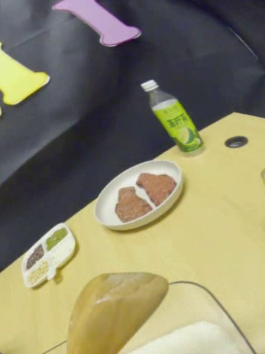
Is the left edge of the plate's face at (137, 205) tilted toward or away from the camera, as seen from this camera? away from the camera
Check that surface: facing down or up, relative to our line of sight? up
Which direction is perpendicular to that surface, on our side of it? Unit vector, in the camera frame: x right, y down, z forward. (-0.56, -0.68, -0.47)
